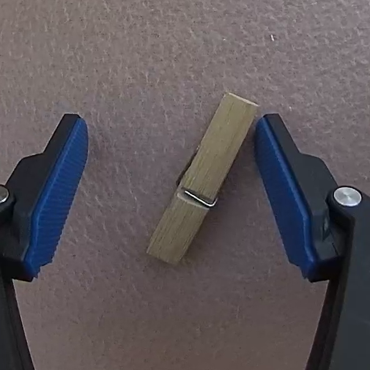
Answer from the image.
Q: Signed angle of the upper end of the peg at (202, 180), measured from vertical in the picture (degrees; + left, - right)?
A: -26
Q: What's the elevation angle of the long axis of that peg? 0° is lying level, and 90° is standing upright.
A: 3°
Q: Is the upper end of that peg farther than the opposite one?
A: No
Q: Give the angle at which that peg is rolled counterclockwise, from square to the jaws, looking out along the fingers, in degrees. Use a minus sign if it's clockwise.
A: -27
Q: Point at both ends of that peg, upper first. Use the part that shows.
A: (242, 97) and (160, 261)
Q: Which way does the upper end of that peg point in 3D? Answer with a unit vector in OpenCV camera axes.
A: x=0.42, y=-0.88, z=-0.20
